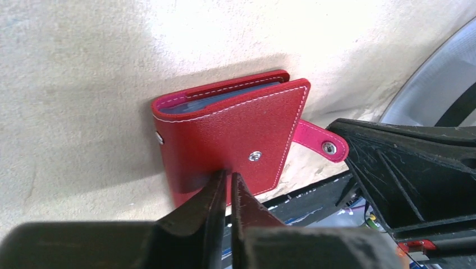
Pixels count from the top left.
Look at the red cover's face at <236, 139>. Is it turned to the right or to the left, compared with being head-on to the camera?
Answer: right
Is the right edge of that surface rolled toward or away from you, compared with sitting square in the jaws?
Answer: away
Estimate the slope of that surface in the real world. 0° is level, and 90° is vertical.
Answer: 2 degrees
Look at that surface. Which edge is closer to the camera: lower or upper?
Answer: upper
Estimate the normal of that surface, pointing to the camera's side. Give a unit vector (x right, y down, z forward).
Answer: x=0.46, y=0.65, z=-0.60
